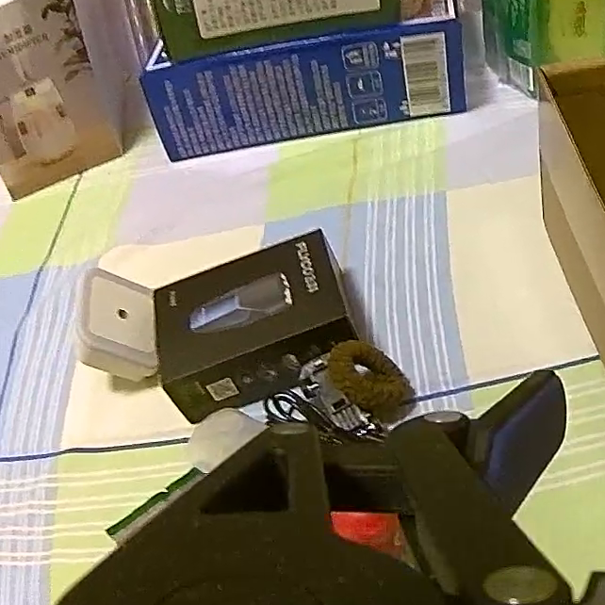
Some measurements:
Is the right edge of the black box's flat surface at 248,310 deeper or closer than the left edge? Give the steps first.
Normal (right, down, forward): (-0.27, -0.61, -0.74)
Result: Closer
